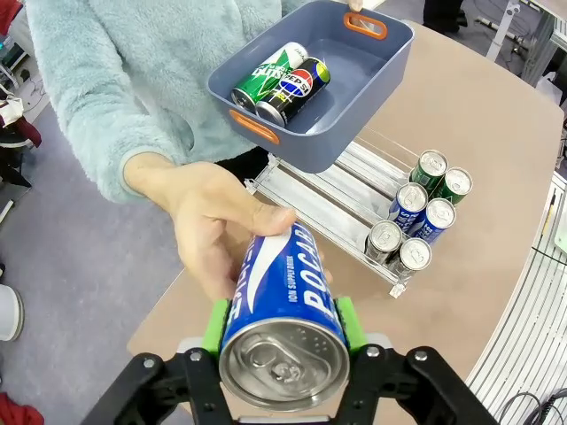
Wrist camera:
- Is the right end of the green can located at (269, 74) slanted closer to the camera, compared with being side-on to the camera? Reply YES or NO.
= NO
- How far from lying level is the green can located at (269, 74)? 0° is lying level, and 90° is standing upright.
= 1°.
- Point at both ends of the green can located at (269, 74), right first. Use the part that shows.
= (302, 45) and (237, 104)
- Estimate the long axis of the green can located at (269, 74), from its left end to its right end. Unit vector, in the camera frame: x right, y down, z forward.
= (0.64, -0.75, 0.17)
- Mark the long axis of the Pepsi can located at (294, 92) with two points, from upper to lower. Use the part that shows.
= (323, 62) and (265, 122)
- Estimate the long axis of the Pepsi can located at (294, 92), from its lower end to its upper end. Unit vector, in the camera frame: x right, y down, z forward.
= (0.61, -0.77, 0.20)
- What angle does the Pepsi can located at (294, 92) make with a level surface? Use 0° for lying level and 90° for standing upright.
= 0°.
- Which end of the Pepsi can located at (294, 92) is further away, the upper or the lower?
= Upper.
